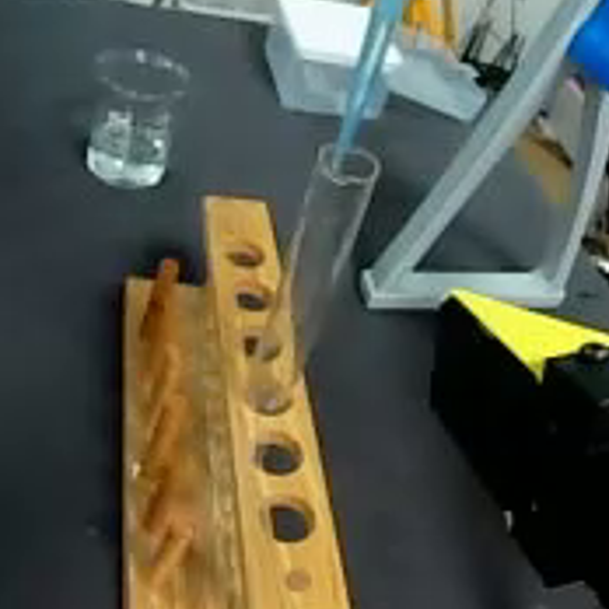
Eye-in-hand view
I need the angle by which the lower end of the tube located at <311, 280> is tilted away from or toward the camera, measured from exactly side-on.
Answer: 46° away from the camera
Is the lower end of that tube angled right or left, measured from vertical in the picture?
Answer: left
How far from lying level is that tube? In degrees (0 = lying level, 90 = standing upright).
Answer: 85°
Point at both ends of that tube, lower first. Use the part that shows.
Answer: <263, 413> and <353, 146>
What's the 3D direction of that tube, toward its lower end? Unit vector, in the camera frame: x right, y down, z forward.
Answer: x=-0.22, y=0.66, z=0.72
